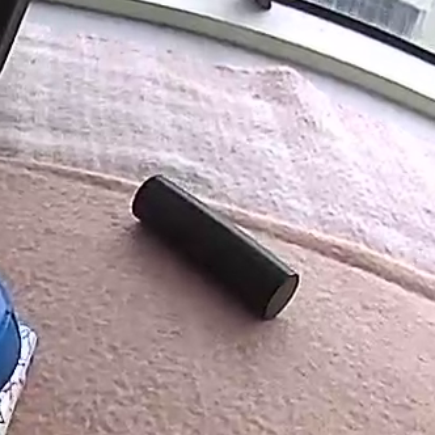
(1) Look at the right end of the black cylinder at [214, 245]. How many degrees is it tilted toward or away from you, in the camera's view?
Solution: 20 degrees toward
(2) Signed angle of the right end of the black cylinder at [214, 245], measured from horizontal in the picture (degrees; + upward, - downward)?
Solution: -38
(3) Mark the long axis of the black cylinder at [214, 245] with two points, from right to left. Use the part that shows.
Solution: [286, 304] and [138, 189]
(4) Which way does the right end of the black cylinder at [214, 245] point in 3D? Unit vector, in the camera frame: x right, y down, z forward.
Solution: (0.76, 0.54, -0.36)
